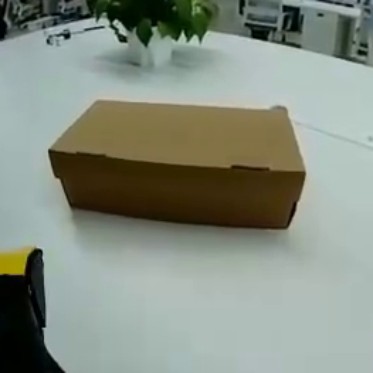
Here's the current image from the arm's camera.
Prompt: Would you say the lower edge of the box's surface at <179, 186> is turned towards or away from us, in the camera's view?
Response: Away from us.

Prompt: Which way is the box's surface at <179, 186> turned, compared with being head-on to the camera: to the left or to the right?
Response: To the left.

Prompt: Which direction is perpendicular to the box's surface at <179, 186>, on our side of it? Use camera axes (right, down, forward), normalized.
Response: (-0.16, 0.67, -0.73)

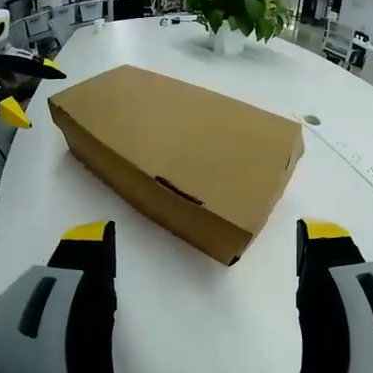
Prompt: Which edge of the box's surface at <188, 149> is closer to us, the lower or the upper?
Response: The lower edge.

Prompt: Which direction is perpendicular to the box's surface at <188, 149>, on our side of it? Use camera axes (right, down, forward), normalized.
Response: (0.01, -0.61, -0.79)

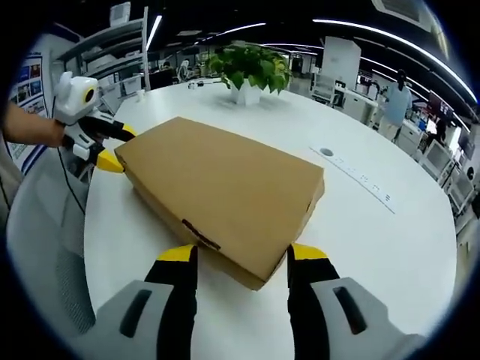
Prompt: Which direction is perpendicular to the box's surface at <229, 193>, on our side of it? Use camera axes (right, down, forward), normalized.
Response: (0.01, -0.73, -0.68)

